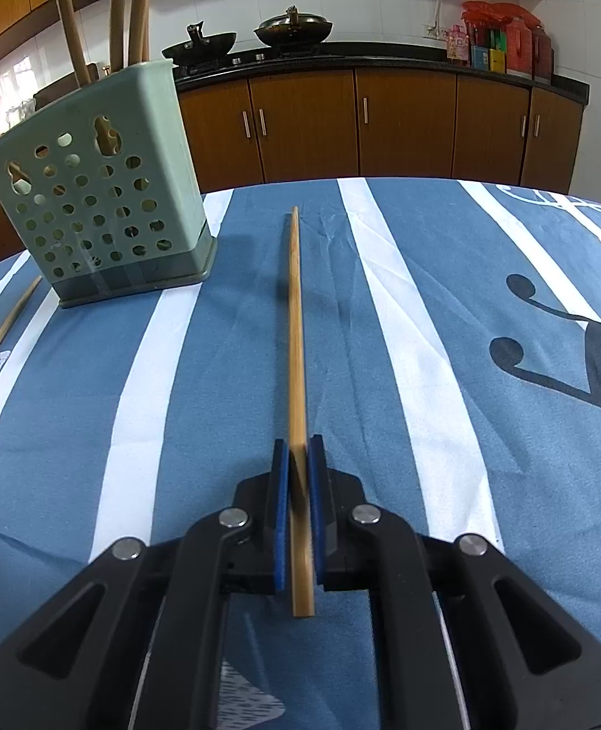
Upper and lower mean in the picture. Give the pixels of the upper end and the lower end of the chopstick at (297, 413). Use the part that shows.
(292, 206) and (303, 617)
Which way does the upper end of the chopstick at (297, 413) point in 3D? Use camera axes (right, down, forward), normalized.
(-0.03, -0.76, 0.66)
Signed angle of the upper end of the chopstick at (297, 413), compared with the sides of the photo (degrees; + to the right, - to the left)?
-2
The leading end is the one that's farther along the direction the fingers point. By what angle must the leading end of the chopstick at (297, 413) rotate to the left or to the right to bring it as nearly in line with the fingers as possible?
Turn it right by 2 deg
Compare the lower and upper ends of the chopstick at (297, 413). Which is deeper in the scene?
Upper
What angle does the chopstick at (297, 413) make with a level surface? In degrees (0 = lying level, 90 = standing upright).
1 deg
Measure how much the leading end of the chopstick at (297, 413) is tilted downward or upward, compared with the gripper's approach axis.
Up by 34 deg
